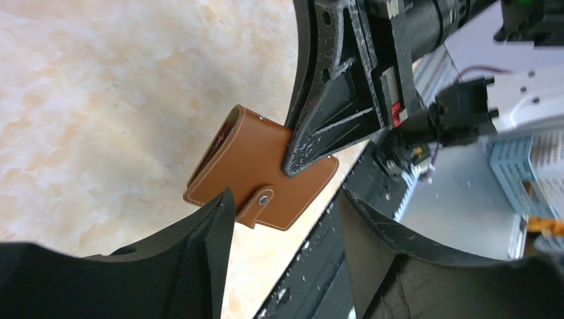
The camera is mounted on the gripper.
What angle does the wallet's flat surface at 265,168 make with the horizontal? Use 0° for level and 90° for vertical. 40 degrees
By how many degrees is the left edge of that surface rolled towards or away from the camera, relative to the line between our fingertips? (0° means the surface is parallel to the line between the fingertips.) towards the camera by 23 degrees
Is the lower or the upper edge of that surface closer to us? the upper edge
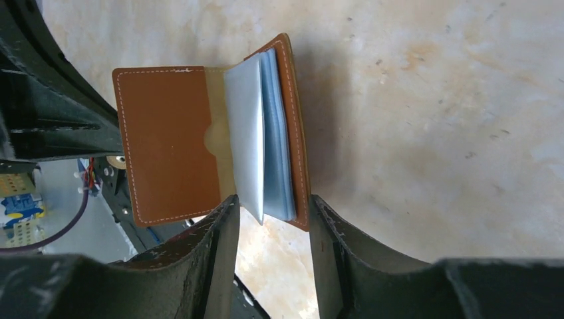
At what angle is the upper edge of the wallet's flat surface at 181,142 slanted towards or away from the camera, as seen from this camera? 0 degrees
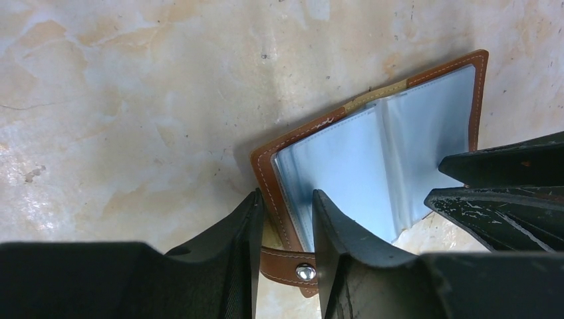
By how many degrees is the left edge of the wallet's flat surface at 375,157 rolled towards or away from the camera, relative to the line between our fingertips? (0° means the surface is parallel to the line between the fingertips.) towards the camera by 24 degrees
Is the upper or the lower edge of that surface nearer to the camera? the upper edge
